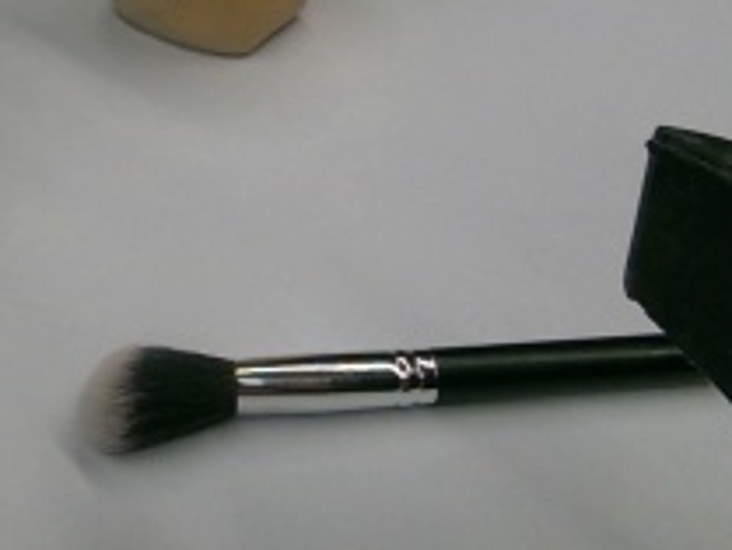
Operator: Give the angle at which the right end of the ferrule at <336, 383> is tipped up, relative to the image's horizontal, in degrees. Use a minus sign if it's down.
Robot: 4
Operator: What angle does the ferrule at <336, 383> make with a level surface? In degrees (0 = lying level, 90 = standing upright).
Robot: 1°
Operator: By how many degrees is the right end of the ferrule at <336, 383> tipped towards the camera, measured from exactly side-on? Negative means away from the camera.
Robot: -11
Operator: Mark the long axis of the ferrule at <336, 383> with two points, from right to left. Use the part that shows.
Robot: <437, 377> and <237, 389>
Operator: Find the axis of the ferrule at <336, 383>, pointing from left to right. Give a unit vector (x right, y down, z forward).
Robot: (0.97, -0.06, 0.24)
